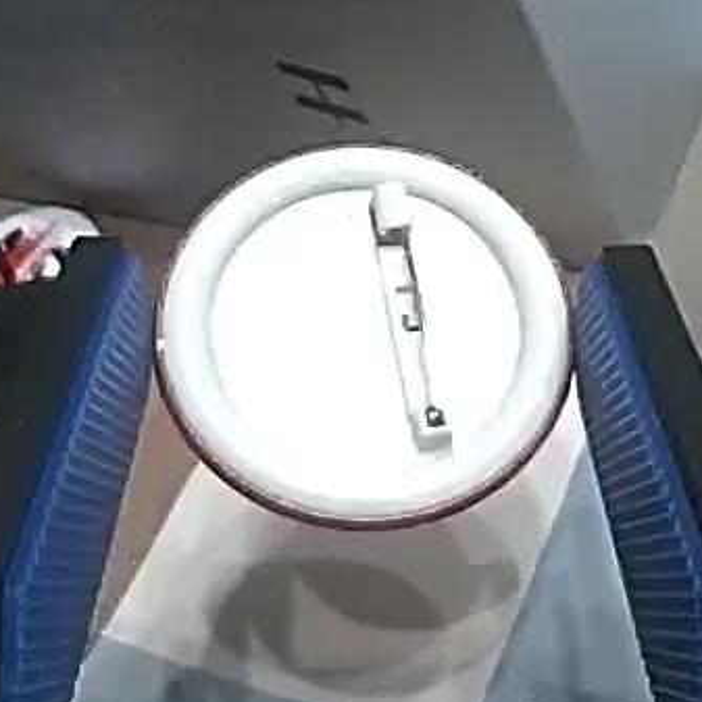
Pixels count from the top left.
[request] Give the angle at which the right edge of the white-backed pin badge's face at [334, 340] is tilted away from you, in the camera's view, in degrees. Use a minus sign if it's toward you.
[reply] 0
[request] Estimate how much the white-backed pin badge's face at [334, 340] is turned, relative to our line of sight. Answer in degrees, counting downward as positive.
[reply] -22
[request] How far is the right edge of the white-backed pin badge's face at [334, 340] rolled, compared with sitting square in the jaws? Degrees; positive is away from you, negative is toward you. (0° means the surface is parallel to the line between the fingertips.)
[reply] 1
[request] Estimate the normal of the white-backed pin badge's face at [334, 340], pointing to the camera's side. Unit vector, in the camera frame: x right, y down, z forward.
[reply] x=0.01, y=-0.36, z=-0.93
